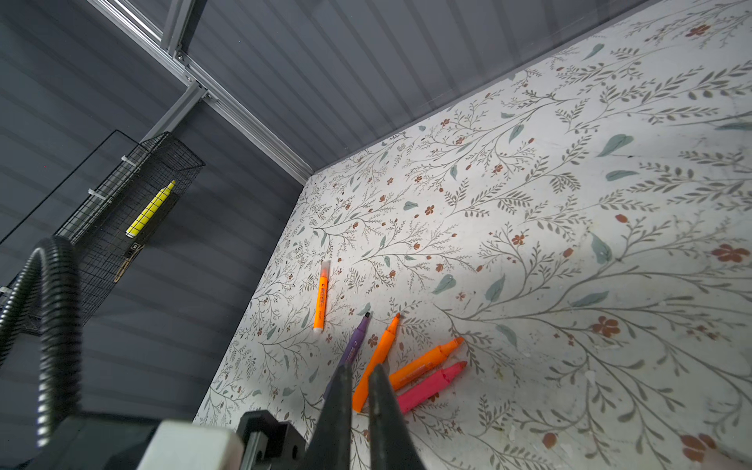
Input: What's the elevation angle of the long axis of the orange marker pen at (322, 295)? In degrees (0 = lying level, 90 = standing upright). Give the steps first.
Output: Ends: upper (326, 260); lower (318, 331)
Axis, lower to upper (right, down, forward): x=-0.04, y=-0.72, z=0.69
Up: x=-0.62, y=-0.51, z=-0.59
Result: 1 degree.
